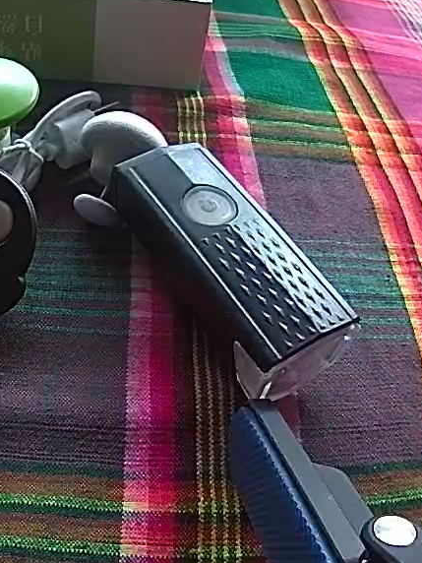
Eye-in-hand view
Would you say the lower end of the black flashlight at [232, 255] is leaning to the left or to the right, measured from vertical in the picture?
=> right
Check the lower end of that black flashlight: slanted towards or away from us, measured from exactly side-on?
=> towards
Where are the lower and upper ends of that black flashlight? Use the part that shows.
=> [322, 368] and [138, 145]
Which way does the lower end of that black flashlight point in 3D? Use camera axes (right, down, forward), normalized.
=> x=0.54, y=0.69, z=-0.47
